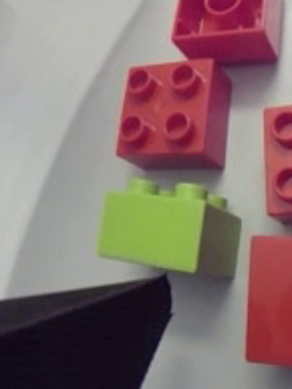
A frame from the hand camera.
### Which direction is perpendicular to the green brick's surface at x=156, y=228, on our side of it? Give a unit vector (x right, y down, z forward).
(-0.46, -0.20, -0.86)

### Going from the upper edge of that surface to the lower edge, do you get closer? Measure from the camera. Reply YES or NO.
YES

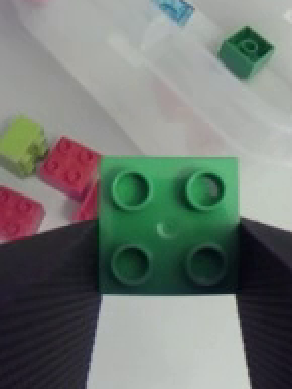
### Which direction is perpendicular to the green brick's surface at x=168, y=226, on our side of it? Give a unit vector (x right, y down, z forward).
(-0.06, 0.04, -1.00)

